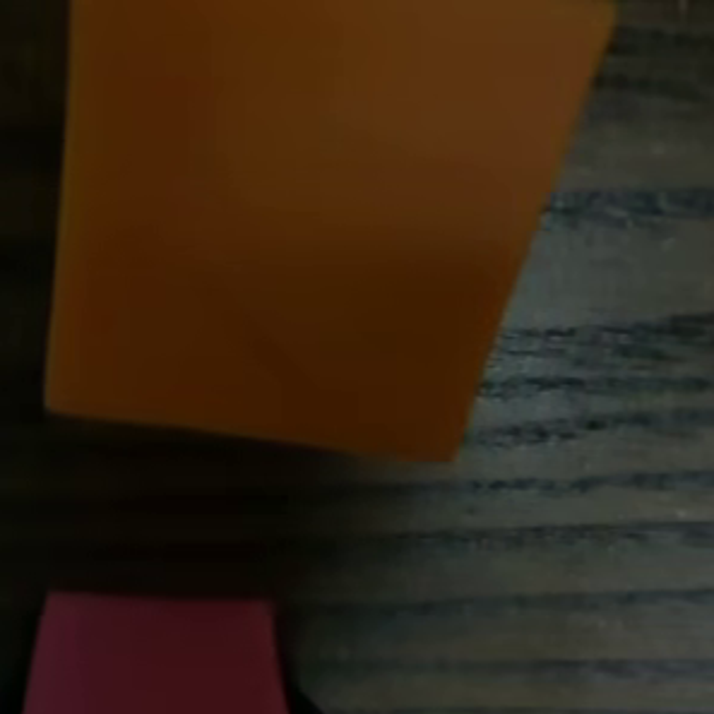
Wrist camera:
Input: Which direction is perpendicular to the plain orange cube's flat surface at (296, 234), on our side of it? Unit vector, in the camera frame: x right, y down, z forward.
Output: (0.18, 0.40, -0.90)
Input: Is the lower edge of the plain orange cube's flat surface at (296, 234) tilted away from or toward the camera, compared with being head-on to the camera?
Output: away
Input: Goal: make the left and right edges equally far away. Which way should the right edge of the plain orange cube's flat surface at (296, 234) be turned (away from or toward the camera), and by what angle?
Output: turn it toward the camera by 7°
